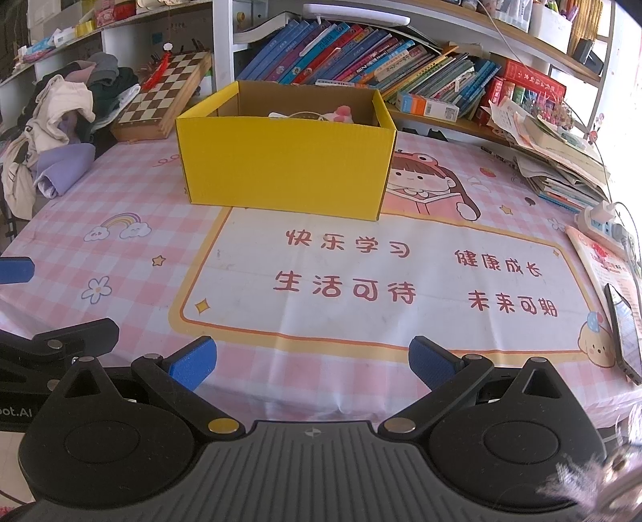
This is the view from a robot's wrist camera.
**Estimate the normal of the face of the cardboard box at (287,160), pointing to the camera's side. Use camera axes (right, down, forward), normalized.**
[-0.09, 0.71, -0.69]

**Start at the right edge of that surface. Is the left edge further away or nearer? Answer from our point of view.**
further away

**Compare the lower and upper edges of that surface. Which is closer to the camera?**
upper

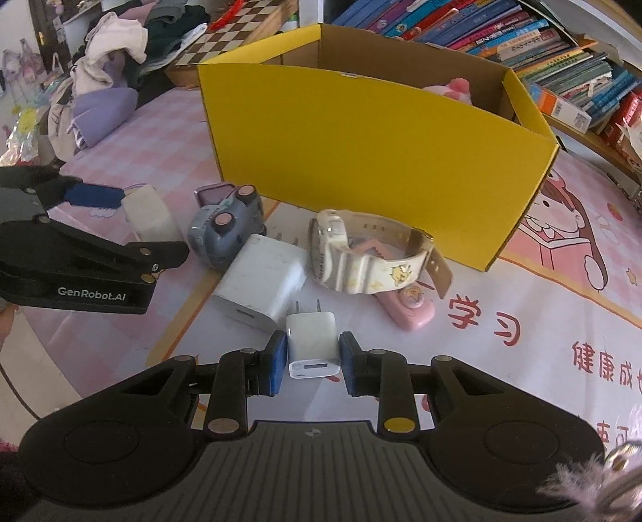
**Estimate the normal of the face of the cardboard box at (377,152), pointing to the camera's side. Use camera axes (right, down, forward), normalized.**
[-0.40, 0.74, -0.55]

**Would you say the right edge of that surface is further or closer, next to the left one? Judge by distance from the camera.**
closer

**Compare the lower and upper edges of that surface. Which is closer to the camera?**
upper

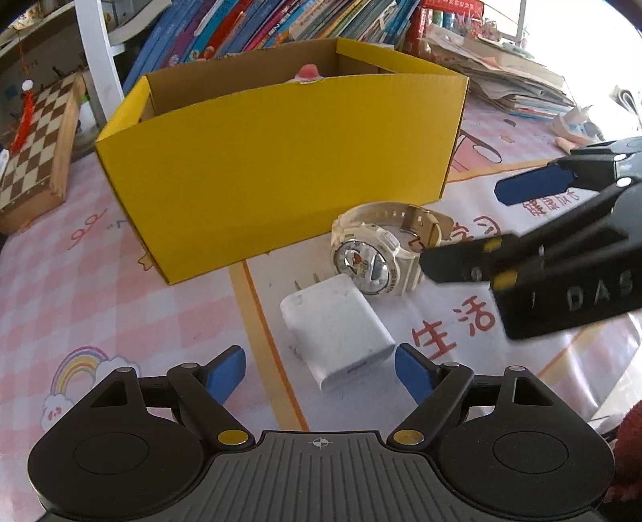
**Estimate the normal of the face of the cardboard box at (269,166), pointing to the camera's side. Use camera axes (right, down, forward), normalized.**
[0.39, 0.70, -0.60]

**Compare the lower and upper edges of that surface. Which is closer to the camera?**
upper

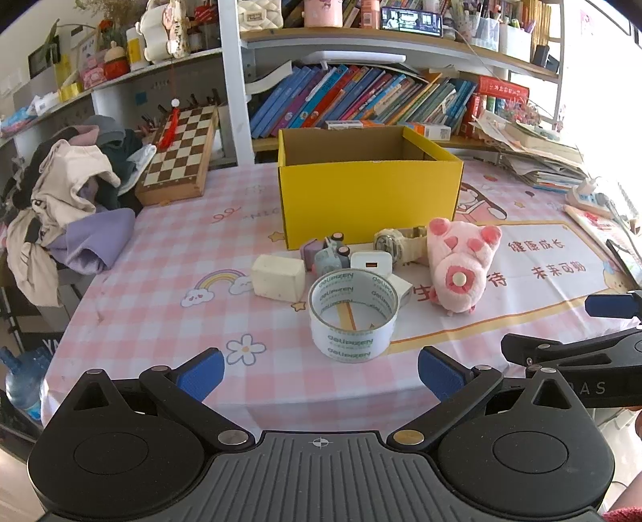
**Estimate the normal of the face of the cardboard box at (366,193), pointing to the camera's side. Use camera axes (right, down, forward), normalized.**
[0.13, 0.61, -0.78]

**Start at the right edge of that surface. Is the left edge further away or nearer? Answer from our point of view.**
nearer

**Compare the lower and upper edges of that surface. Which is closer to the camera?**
upper

